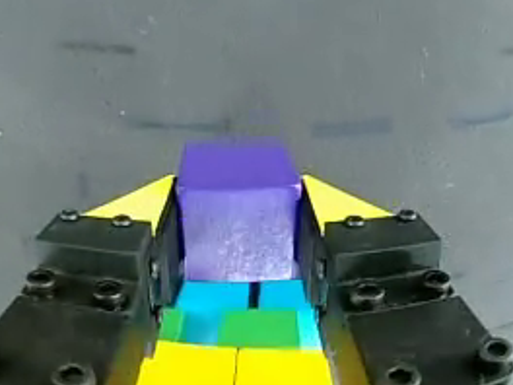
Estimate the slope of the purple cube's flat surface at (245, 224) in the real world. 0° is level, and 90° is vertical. 17°
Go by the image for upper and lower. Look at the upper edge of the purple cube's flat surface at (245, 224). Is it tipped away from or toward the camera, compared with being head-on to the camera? toward
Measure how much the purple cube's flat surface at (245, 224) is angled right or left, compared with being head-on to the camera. 4° right
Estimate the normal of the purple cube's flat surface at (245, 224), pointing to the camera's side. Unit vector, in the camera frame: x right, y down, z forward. [0.07, 0.55, -0.83]
